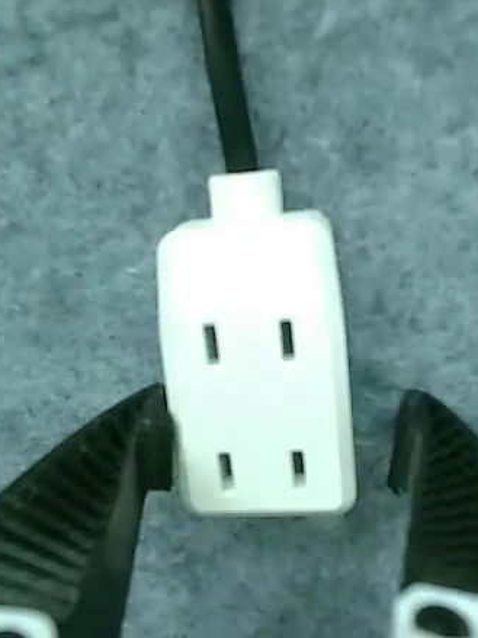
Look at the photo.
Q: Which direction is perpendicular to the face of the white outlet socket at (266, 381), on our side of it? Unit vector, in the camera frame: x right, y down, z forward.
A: [-0.07, 0.29, -0.95]
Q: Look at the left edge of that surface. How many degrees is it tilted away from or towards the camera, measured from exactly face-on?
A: 2 deg away from the camera.
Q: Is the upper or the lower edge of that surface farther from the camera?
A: The lower edge.
